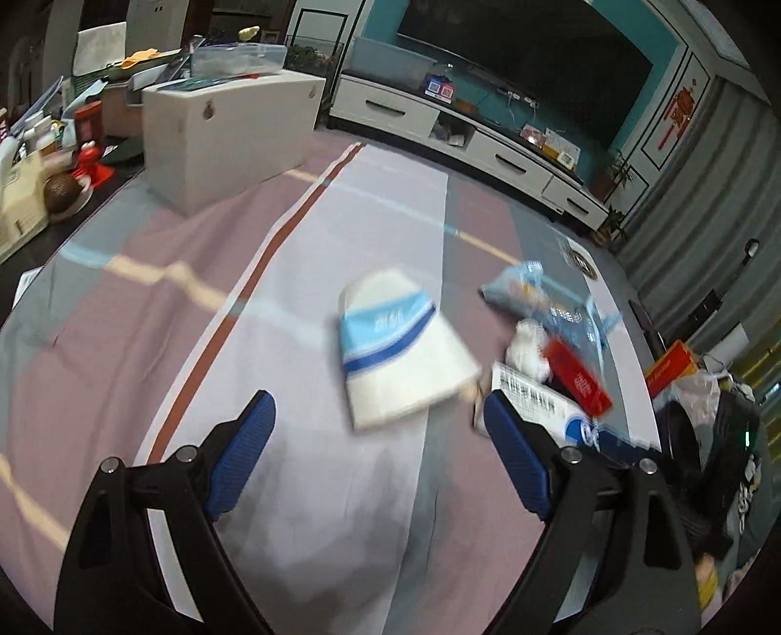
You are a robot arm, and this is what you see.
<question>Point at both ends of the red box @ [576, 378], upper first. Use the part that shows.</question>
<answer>[547, 342] and [604, 414]</answer>
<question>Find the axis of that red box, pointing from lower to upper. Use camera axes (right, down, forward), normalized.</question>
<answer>(-0.66, -0.72, 0.21)</answer>
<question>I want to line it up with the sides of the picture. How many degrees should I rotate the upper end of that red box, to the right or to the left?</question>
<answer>turn it right by 38°</answer>
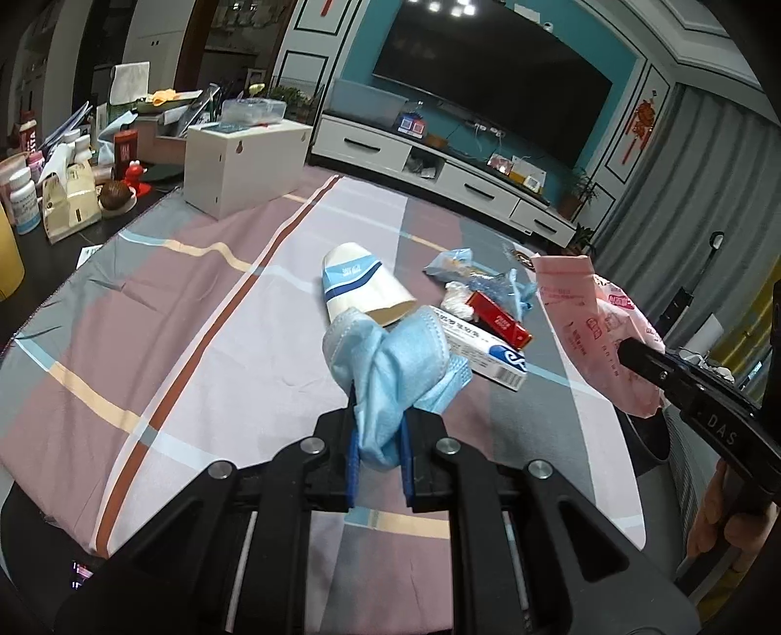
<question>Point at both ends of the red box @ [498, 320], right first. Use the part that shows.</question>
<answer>[527, 345] and [469, 295]</answer>
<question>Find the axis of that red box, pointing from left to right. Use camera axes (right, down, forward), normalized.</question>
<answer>(0.71, 0.65, -0.27)</answer>
